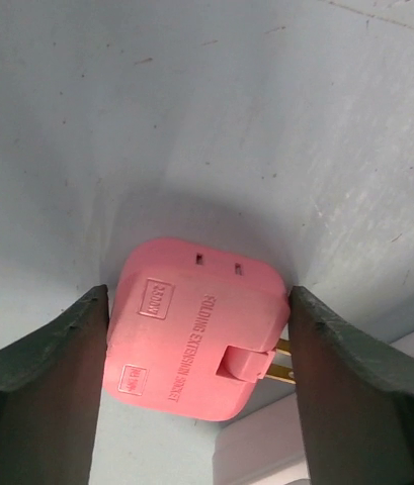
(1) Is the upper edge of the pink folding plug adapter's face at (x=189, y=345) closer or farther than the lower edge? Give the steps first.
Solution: Normal (right, down, forward): x=0.04, y=0.42, z=-0.90
Result: closer
